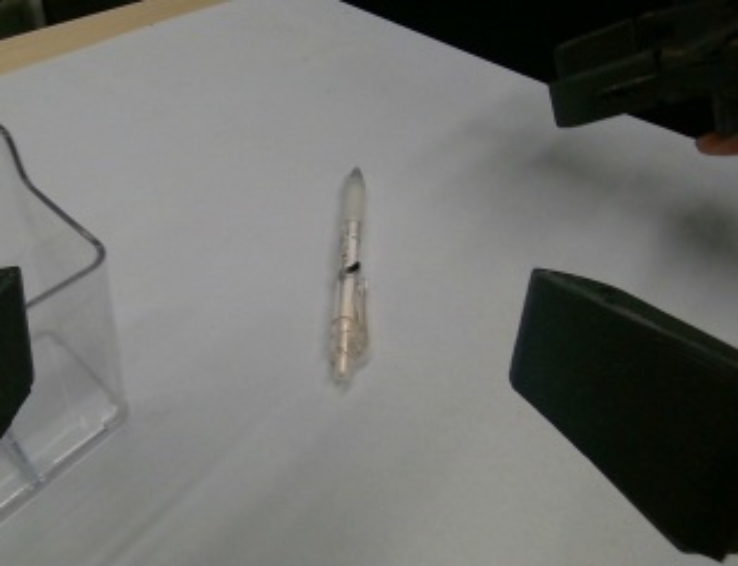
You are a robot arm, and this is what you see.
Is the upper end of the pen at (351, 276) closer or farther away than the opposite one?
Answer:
farther away
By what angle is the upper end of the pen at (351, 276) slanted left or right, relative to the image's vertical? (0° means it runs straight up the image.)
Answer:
2 degrees right
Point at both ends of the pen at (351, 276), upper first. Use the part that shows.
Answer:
(354, 168) and (347, 383)
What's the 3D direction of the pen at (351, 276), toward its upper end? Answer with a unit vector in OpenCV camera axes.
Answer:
x=0.00, y=-0.78, z=0.63
